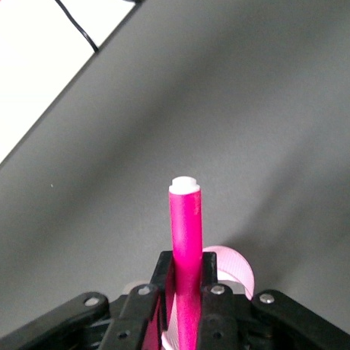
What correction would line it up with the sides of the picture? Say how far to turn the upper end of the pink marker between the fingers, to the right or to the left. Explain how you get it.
Ends: upper (182, 176); lower (191, 349)
Result: turn it 3 degrees right
